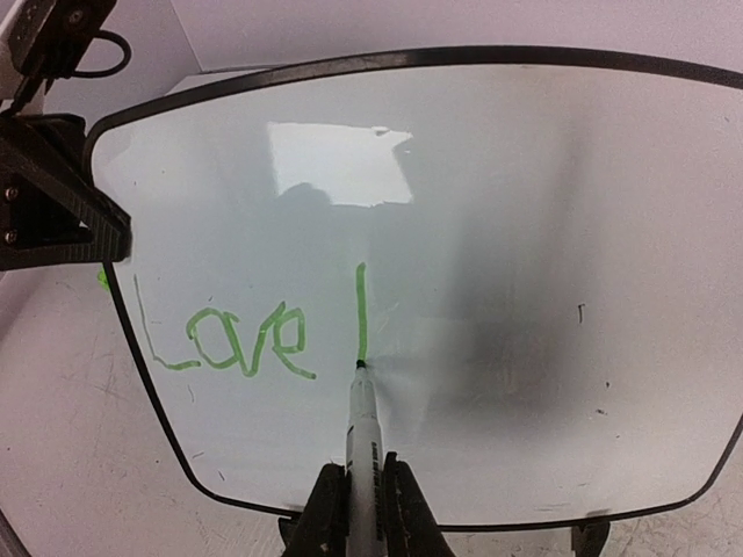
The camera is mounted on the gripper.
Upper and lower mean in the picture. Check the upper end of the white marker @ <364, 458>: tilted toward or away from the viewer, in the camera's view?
away
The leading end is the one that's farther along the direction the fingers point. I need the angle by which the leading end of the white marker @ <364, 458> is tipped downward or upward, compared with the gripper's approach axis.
17 degrees down
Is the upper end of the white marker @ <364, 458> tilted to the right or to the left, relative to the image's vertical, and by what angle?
1 degree left
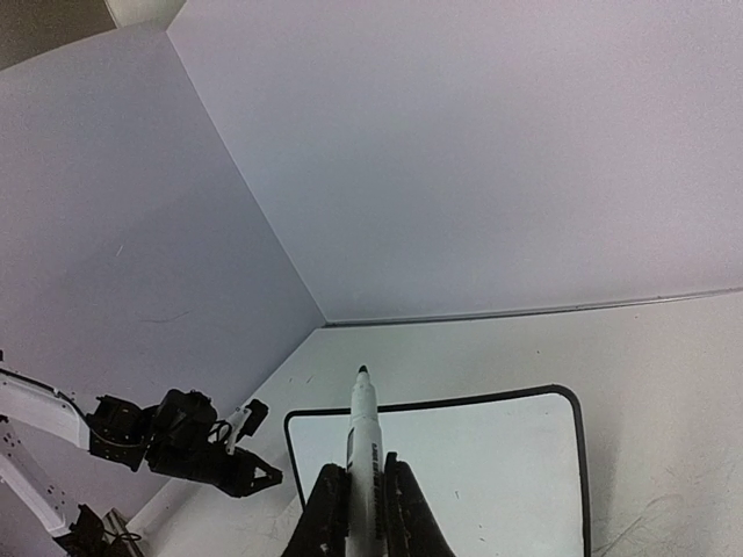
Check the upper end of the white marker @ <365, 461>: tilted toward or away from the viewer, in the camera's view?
away
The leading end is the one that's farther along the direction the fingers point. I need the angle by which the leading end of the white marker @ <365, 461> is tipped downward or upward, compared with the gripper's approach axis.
11 degrees down
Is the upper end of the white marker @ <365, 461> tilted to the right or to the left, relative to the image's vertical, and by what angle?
0 degrees
